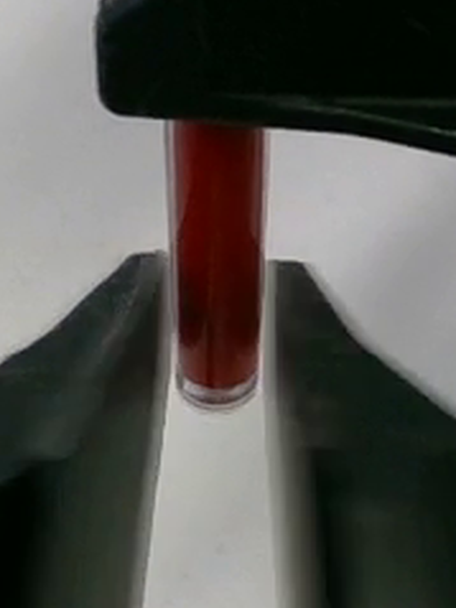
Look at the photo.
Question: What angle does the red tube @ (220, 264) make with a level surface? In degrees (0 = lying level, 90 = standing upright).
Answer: 58°

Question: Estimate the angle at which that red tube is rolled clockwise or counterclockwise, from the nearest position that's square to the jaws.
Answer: CW by 2°

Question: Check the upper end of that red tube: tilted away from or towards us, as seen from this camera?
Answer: towards

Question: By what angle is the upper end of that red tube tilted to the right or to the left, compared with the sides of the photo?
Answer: right by 1°

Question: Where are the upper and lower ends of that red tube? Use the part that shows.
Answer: (222, 124) and (217, 408)

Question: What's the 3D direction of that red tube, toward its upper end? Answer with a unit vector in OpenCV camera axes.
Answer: x=0.02, y=-0.71, z=-0.70

